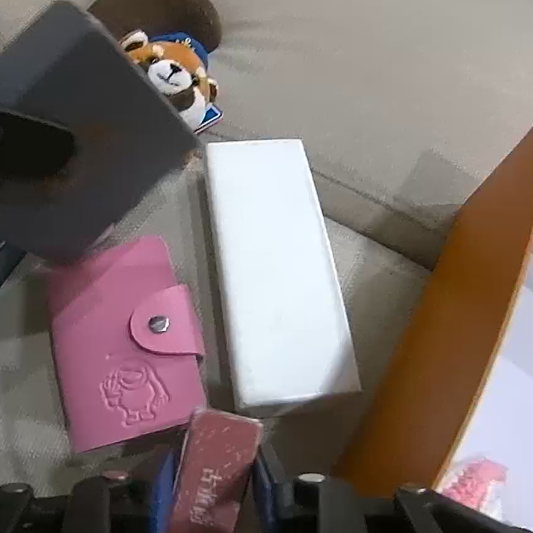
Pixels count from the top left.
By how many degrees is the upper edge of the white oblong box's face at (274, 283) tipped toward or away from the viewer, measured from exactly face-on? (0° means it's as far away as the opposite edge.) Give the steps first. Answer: Normal (right, down, forward): [0.10, -0.45, -0.89]
Result: 25 degrees away from the viewer.
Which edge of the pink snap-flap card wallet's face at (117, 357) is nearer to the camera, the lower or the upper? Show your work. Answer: Normal (right, down, forward): [-0.04, -0.37, -0.93]
Result: The lower edge.
